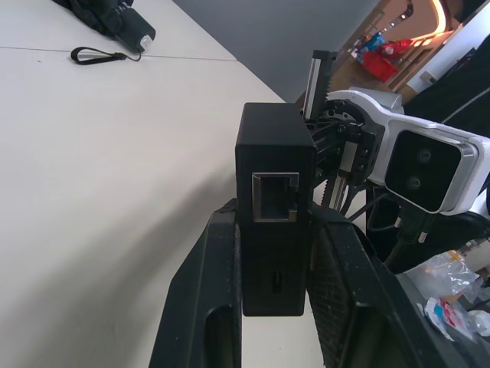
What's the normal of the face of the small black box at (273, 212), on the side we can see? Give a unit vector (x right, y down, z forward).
(-0.07, 0.30, -0.95)
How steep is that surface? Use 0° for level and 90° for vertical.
77 degrees
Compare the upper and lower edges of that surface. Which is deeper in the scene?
Lower
